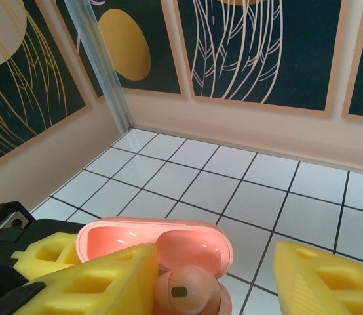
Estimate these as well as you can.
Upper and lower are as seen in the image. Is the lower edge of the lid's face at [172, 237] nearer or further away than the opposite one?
Further away
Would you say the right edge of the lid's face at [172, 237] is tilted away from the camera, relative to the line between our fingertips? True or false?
False
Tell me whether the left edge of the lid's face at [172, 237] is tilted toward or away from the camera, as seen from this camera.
Away from the camera
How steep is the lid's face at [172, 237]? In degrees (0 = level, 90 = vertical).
66 degrees
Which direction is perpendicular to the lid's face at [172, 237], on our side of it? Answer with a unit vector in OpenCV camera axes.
(-0.25, 0.27, -0.93)
